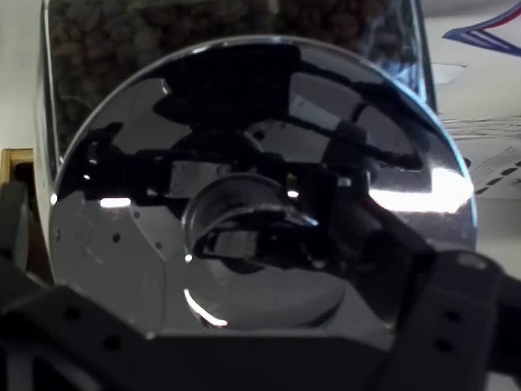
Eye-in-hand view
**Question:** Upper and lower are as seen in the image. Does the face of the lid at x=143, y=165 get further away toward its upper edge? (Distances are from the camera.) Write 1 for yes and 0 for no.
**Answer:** 0

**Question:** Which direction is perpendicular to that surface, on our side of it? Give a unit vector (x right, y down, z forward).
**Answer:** x=0.17, y=0.20, z=-0.97

